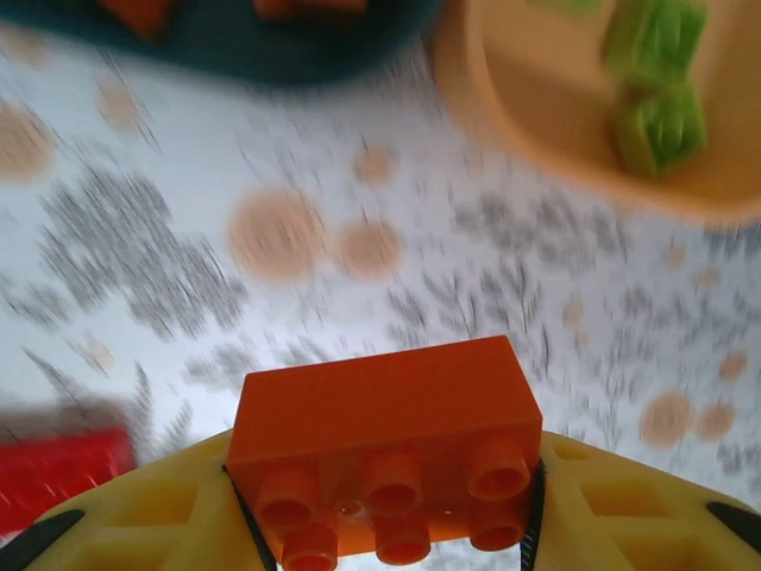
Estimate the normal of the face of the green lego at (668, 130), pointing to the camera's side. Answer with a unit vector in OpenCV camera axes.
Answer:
x=0.06, y=0.30, z=-0.95
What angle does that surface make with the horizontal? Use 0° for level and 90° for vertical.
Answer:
10°
